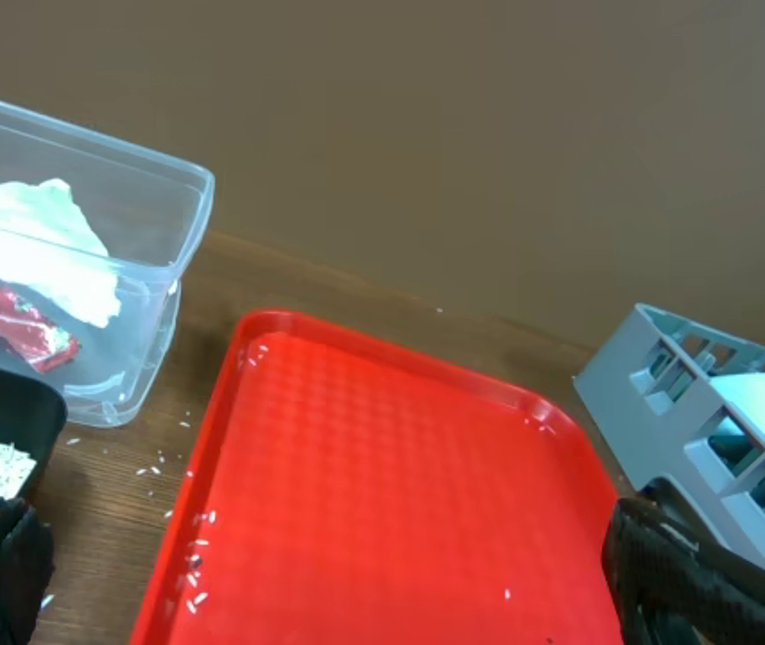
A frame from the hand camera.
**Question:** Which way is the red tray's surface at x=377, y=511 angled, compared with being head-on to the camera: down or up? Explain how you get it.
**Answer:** Normal (right, down, forward): [0.38, -0.82, -0.44]
Result: up

